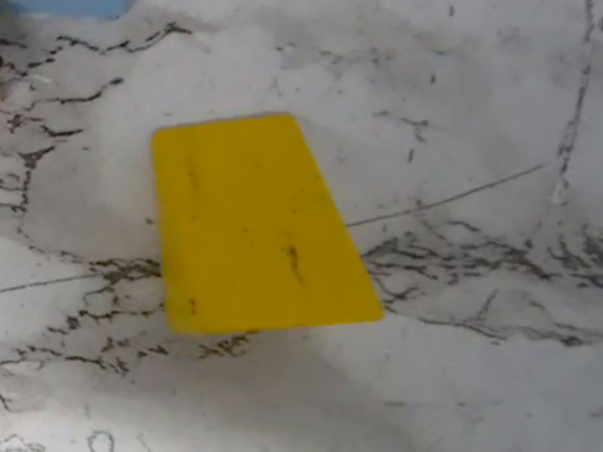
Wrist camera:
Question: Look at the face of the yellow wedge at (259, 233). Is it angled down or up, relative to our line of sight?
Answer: up

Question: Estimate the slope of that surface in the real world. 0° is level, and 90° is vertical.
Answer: 45°

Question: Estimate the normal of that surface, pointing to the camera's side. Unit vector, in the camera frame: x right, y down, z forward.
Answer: [0.09, -0.78, -0.62]

